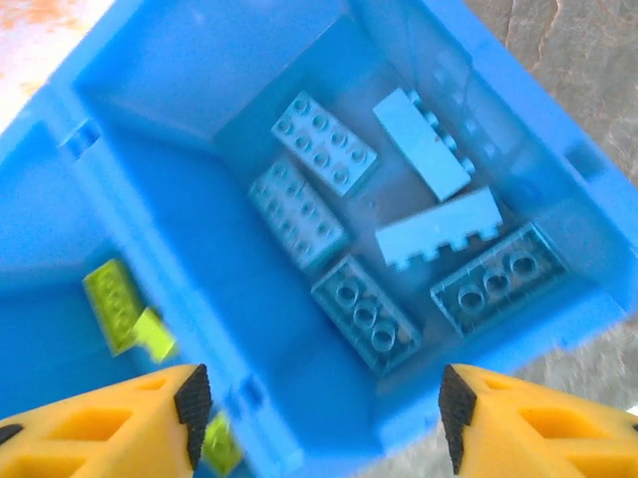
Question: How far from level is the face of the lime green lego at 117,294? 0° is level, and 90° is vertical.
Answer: 4°

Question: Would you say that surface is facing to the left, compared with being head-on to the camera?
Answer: yes

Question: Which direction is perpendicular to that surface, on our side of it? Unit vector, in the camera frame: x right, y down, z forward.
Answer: [-0.22, -0.03, -0.97]

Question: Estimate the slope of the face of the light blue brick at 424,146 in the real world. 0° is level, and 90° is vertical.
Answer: 0°

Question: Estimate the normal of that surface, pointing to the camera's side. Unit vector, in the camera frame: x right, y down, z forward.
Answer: [-0.28, 0.01, -0.96]

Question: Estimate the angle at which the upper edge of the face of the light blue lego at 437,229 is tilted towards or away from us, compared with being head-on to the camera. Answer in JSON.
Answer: {"direction": "towards", "degrees": 2}

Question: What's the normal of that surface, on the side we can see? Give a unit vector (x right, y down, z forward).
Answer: [-0.30, 0.05, -0.95]

